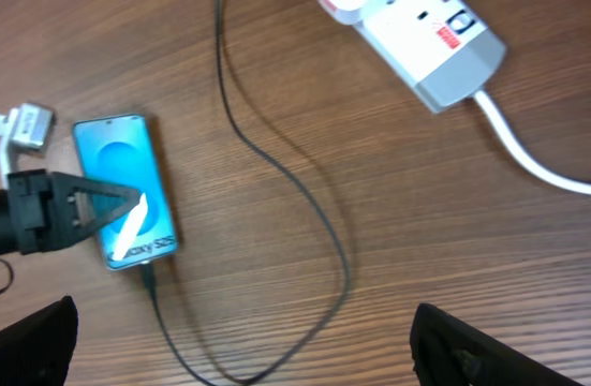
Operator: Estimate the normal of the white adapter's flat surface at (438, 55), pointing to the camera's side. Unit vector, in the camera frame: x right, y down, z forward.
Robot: (-0.12, 0.02, -0.99)
